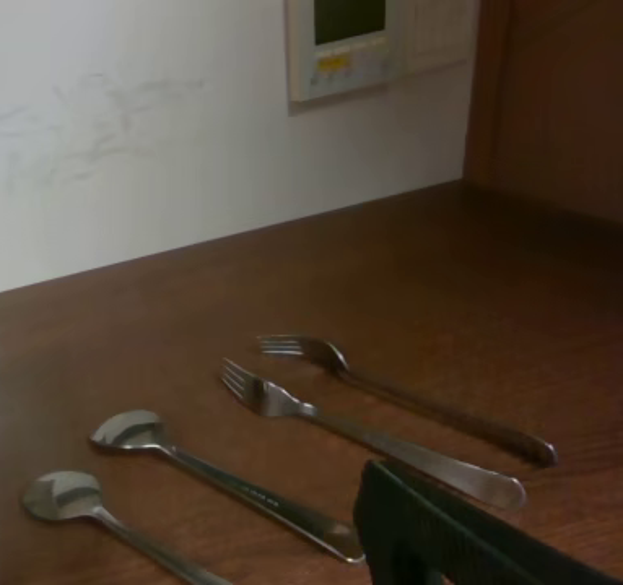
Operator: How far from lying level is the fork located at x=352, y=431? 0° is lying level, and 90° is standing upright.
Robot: 1°
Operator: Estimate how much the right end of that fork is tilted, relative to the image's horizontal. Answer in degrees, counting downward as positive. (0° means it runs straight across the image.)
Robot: 22
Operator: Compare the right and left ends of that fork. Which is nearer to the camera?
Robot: right
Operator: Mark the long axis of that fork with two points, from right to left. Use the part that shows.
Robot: x=525, y=500 and x=218, y=377
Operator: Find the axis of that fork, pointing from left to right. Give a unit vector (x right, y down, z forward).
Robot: (0.88, 0.22, -0.41)
